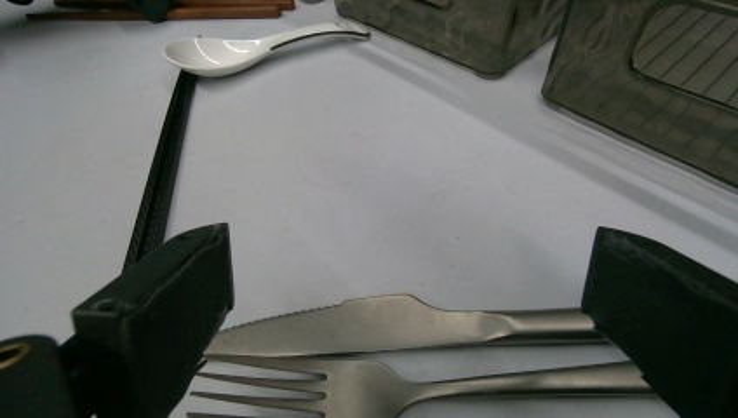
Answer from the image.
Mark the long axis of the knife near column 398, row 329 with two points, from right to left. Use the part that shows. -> column 601, row 324 and column 207, row 333
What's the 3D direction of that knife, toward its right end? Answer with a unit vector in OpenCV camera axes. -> x=0.99, y=-0.06, z=-0.12
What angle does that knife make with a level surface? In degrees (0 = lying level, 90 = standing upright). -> 1 degree.
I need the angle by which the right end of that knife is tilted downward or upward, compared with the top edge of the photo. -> Upward by 1 degree.
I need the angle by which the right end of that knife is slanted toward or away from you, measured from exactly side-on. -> Toward me by 4 degrees.
